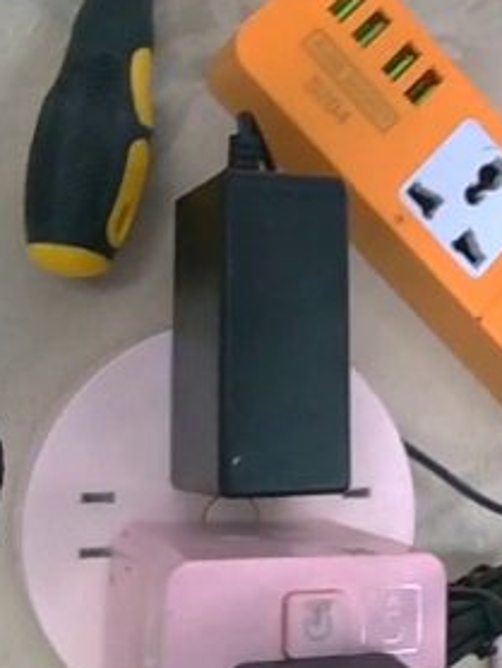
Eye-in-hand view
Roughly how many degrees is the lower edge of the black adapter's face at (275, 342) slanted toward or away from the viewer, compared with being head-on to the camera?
toward by 2 deg
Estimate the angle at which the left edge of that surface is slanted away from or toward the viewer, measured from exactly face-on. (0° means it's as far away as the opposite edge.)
toward by 15 deg
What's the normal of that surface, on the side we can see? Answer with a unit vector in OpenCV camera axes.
[0.23, -0.05, -0.97]
